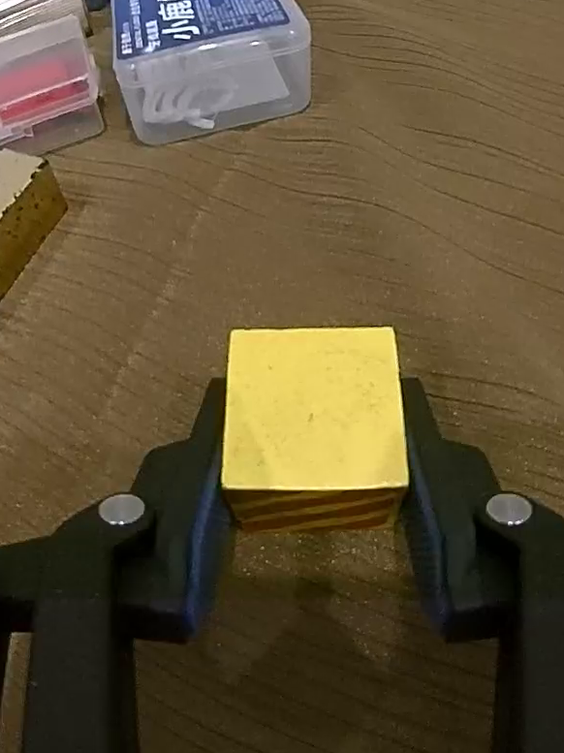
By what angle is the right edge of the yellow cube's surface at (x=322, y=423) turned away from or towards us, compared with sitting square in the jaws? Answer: 0 degrees
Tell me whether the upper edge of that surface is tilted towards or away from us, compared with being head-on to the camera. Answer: away from us
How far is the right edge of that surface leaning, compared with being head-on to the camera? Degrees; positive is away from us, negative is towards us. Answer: 0
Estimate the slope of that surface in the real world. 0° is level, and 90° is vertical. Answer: 1 degree
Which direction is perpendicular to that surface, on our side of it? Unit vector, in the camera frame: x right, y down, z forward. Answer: x=-0.05, y=-0.43, z=-0.90
